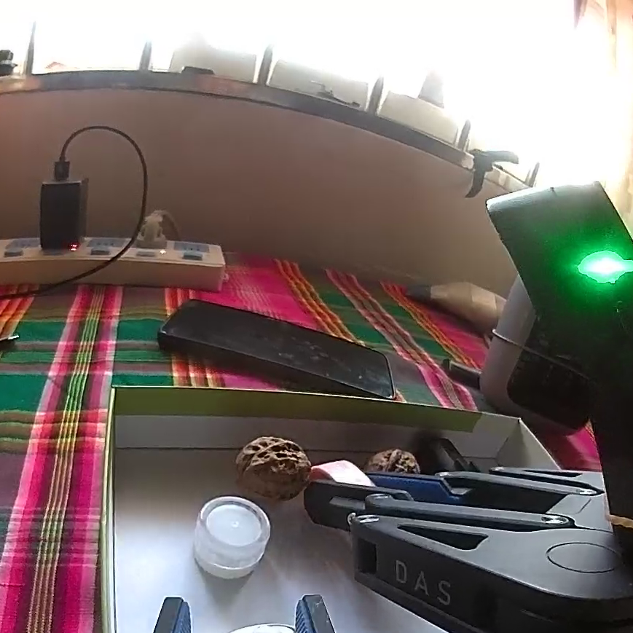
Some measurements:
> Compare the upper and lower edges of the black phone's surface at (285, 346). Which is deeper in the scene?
upper
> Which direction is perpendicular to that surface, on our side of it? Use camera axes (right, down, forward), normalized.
x=0.29, y=-0.89, z=-0.35
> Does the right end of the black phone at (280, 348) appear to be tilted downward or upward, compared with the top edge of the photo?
down
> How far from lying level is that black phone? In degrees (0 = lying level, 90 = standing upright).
0 deg
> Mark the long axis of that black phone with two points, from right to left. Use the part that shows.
(396, 385) and (161, 318)
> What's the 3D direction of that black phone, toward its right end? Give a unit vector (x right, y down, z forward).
x=0.96, y=0.28, z=0.04
